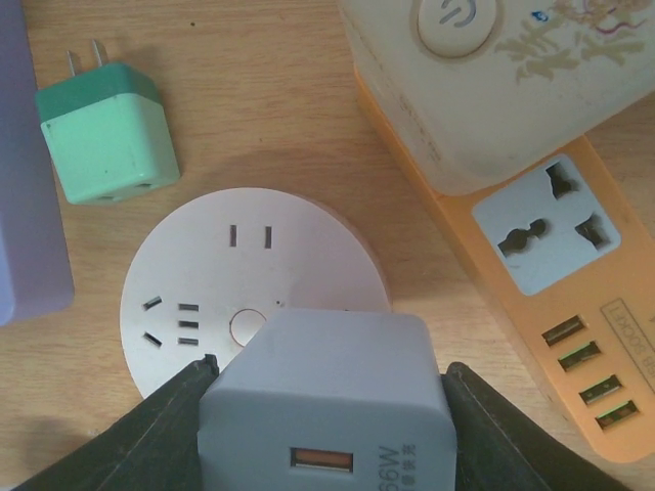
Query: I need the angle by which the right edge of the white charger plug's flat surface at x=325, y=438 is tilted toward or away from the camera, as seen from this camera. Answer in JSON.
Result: {"direction": "toward", "degrees": 8}
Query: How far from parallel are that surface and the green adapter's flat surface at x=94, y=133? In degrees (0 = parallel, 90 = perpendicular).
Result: 2 deg
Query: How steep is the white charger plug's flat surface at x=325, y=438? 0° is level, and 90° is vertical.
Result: 1 deg
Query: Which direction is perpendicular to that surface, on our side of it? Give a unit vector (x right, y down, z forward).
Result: (-0.11, 0.05, -0.99)
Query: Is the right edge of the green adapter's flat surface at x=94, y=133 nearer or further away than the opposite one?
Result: nearer
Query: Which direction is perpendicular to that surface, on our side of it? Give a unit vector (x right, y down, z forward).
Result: (-0.10, 0.09, -0.99)
